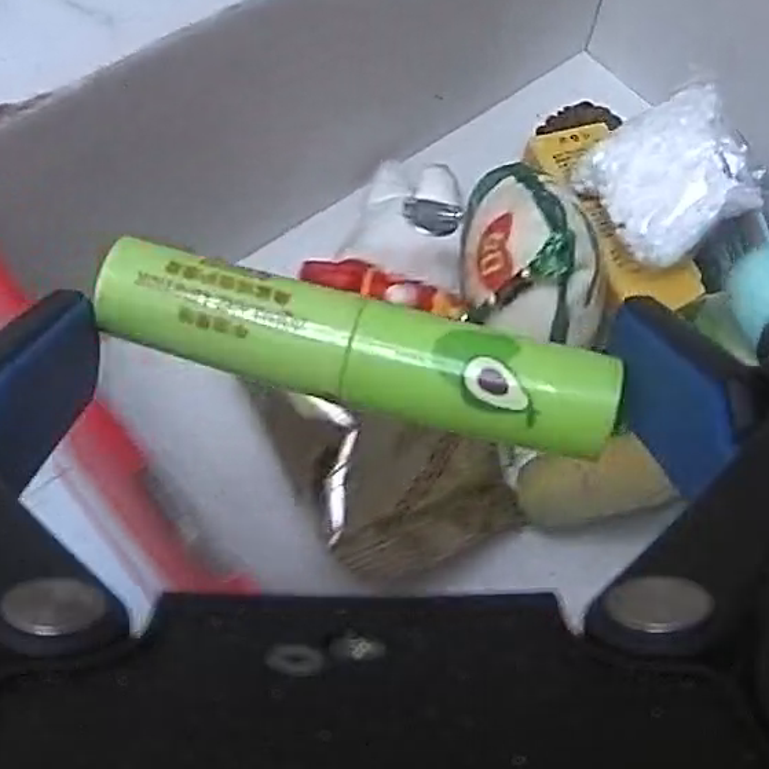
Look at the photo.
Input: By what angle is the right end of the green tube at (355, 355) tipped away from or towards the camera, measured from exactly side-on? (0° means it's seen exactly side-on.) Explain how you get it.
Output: Ends: right (616, 421); left (98, 275)
Axis, left to right (right, down, forward): x=0.95, y=0.27, z=-0.14
Result: Towards by 11°
